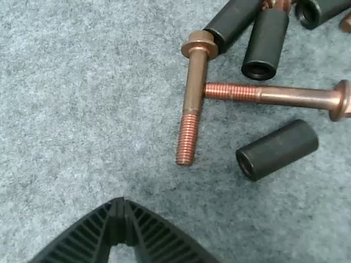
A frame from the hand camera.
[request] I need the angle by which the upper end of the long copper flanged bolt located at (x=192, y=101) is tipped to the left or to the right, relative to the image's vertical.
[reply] right by 7°
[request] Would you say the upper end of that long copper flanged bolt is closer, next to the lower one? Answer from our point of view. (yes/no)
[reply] no
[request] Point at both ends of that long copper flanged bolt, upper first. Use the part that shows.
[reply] (x=201, y=30) and (x=184, y=165)
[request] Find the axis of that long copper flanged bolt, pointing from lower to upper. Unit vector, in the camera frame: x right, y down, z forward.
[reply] x=0.12, y=-0.96, z=0.25
